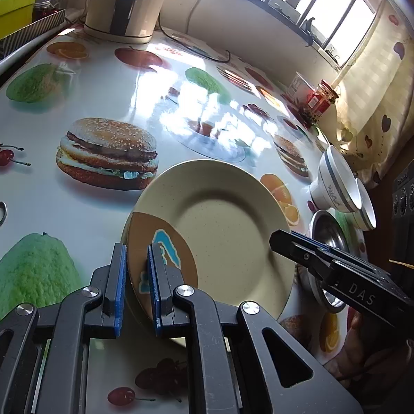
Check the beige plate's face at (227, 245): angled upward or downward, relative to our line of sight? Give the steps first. Normal (right, down, forward): [0.49, -0.31, -0.81]
Result: Up
